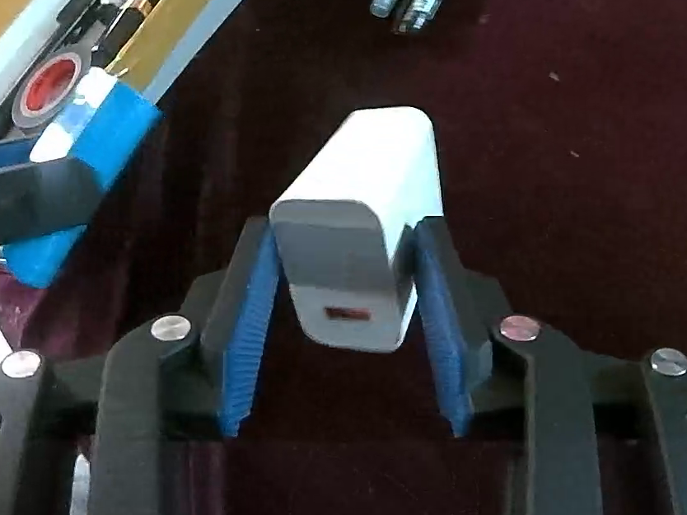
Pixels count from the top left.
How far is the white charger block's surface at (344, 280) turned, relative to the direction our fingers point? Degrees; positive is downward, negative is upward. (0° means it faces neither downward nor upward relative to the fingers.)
11
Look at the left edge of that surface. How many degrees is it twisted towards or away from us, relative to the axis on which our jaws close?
Away by 14°
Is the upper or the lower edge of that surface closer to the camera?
Upper
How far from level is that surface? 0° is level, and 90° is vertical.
59°
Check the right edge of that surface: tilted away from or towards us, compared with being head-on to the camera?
Towards
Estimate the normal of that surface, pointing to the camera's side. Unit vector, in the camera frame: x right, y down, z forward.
x=-0.24, y=0.66, z=-0.72
